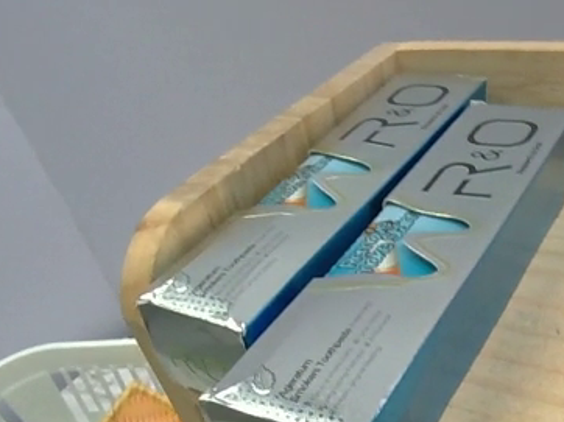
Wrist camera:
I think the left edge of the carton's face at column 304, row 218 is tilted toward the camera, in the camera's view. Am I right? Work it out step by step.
Normal (right, down, forward): x=-0.22, y=-0.85, z=-0.48
Result: nope
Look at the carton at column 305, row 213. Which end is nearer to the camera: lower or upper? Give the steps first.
Ends: upper column 460, row 54; lower column 160, row 365
Axis, lower to upper (right, down, forward): x=0.54, y=-0.52, z=0.66
Result: the lower end
